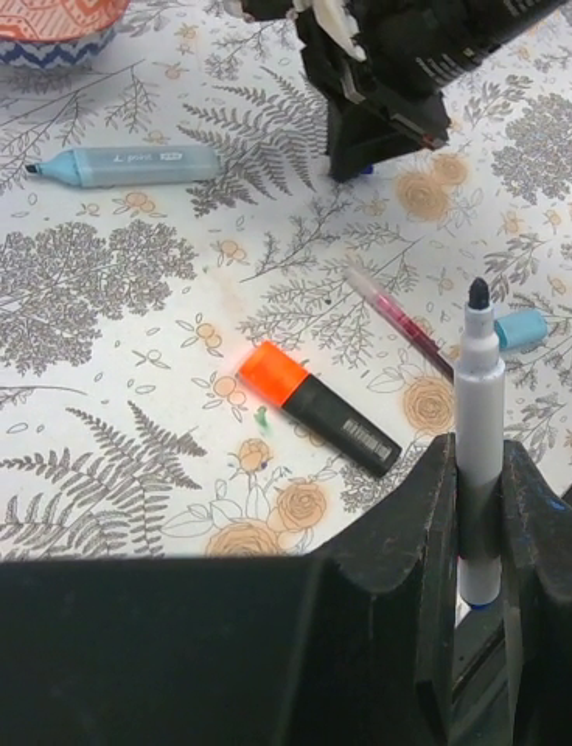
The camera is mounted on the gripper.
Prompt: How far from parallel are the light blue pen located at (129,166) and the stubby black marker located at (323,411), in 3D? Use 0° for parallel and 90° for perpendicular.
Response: 54 deg.

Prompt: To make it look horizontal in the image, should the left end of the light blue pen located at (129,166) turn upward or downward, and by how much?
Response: Turn it 2 deg up.

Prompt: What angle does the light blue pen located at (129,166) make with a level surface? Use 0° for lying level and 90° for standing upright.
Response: 0 deg.

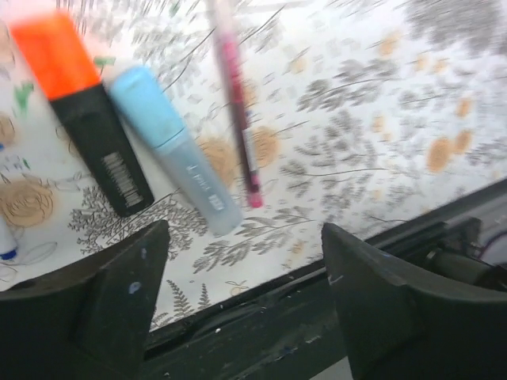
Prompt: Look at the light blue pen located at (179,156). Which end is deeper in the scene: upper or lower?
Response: Lower.

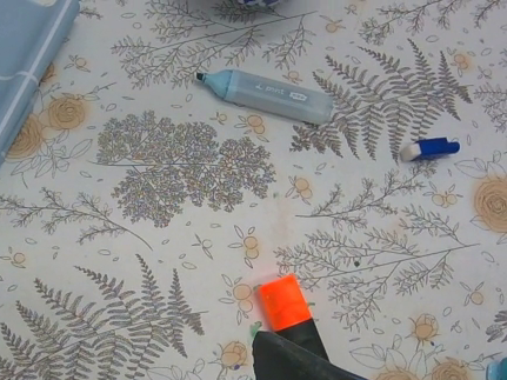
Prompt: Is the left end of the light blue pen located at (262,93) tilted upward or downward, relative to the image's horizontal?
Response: Up.

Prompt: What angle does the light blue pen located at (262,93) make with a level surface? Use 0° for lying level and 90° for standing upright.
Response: 0 deg.

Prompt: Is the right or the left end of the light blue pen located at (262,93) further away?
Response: Right.

